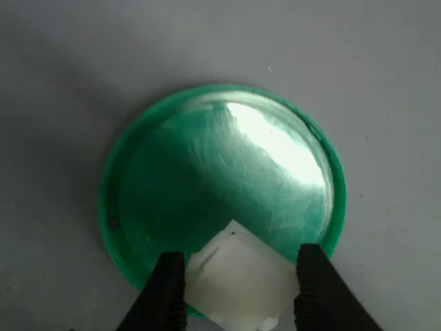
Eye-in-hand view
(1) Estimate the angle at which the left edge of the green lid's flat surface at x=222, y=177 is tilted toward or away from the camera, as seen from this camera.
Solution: 5° toward the camera
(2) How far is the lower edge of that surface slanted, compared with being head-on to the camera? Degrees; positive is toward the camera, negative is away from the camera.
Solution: -16
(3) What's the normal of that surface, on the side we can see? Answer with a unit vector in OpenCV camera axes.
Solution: x=0.07, y=0.24, z=-0.97
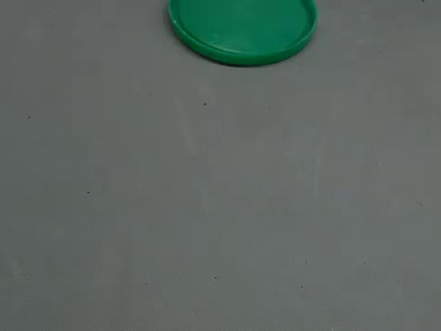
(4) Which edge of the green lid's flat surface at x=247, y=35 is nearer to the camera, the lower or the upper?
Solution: The lower edge
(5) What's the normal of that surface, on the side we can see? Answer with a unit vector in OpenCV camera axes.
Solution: x=0.04, y=-0.65, z=-0.76
